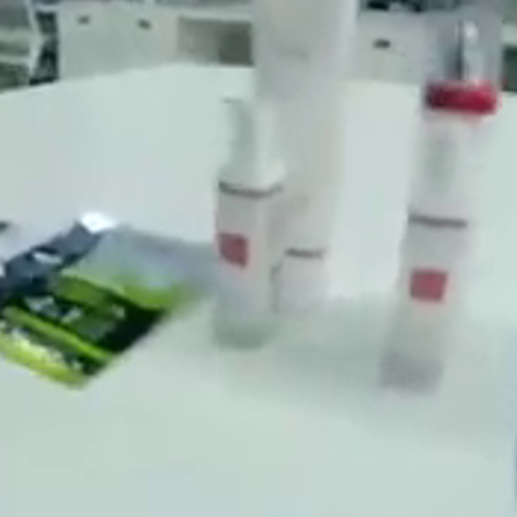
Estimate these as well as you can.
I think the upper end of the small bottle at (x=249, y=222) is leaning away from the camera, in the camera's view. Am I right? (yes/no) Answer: No
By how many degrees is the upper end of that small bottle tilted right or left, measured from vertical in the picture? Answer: Right by 3 degrees
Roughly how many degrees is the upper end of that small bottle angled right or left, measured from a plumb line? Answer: 0 degrees
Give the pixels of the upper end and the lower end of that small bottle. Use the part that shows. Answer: (x=254, y=99) and (x=242, y=344)
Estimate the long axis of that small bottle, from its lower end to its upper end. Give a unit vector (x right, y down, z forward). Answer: x=0.05, y=-0.92, z=-0.39
